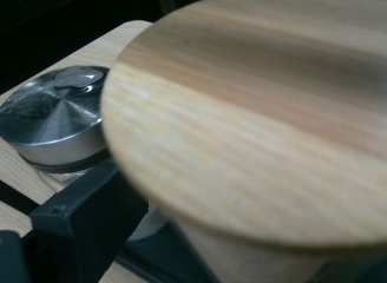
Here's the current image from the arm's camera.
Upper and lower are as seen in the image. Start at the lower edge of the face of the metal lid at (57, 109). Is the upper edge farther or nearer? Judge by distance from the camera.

farther

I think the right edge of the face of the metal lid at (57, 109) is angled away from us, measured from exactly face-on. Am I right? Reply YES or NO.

NO

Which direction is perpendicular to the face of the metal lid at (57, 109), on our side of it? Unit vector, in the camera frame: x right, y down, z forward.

(-0.17, -0.61, -0.77)

